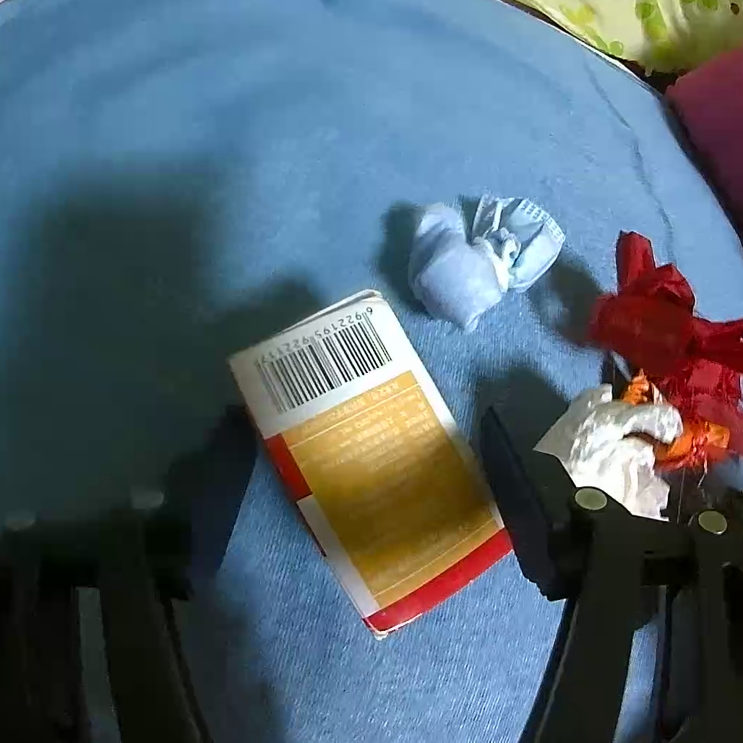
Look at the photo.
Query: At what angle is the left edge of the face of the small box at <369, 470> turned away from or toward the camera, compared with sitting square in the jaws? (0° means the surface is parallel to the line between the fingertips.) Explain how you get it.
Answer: Normal (right, down, forward): x=0.20, y=-0.23, z=-0.95
Line between the fingertips: x=1.00, y=0.00, z=0.03
Result: toward by 10°
